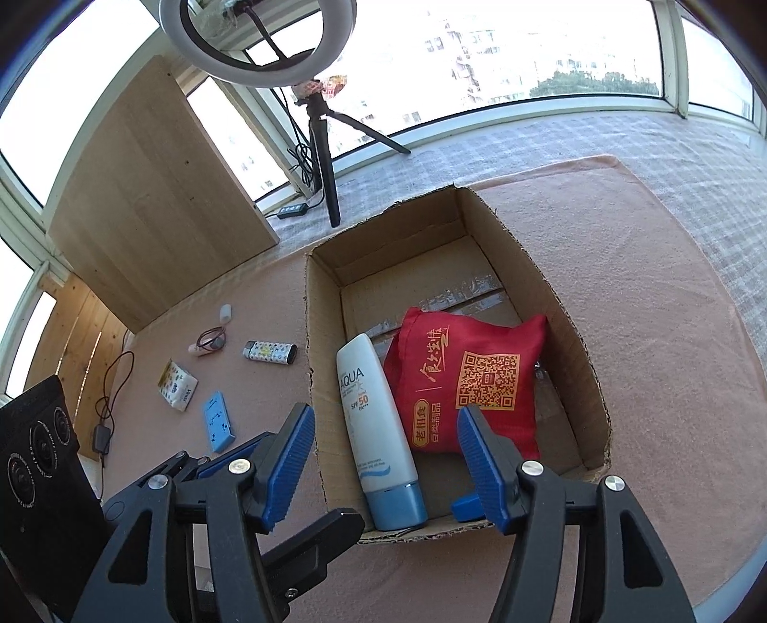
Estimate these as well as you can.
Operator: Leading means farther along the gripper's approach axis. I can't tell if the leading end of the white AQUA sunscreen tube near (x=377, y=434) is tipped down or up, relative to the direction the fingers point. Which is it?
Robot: Up.
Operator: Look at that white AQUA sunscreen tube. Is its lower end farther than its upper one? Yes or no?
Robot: No.
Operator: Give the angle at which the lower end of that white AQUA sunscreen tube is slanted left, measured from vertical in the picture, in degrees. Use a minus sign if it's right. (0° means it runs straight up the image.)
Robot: -16
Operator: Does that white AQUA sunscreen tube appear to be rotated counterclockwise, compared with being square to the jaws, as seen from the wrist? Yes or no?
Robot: Yes.
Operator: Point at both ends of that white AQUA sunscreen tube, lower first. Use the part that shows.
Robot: (x=406, y=530) and (x=350, y=336)
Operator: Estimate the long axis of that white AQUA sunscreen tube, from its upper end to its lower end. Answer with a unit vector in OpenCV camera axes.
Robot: [0.27, 0.81, -0.53]
